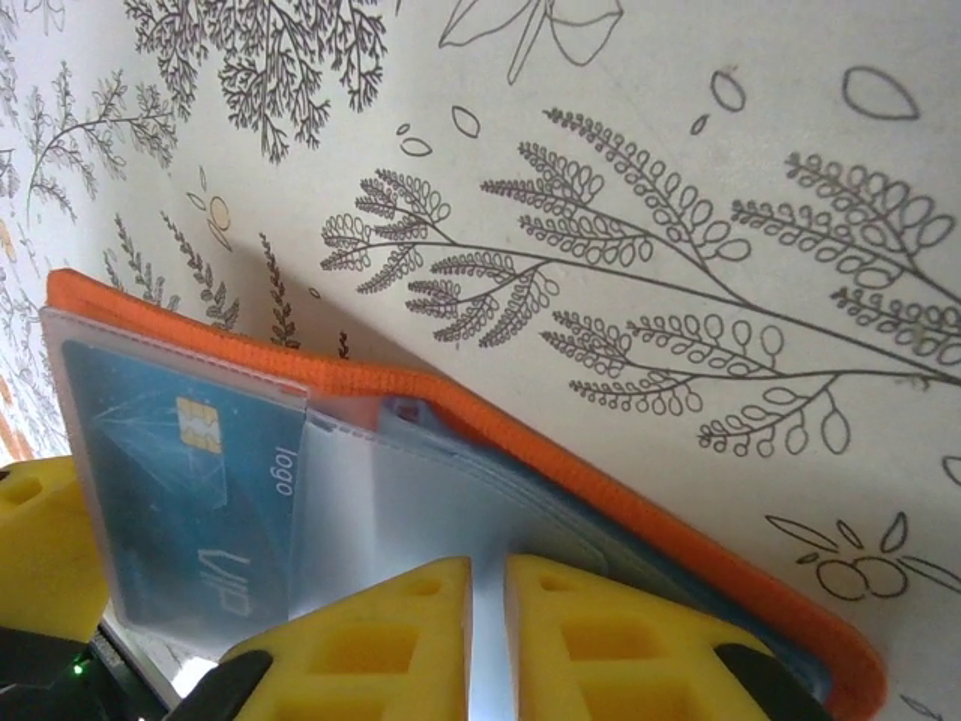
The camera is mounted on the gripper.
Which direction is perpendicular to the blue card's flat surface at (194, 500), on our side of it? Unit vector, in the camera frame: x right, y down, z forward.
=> x=-0.27, y=0.46, z=-0.85
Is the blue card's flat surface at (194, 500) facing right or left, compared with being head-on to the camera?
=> left
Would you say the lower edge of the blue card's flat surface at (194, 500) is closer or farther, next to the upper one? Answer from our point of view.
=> farther
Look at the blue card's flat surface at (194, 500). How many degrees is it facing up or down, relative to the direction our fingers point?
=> 3 degrees down
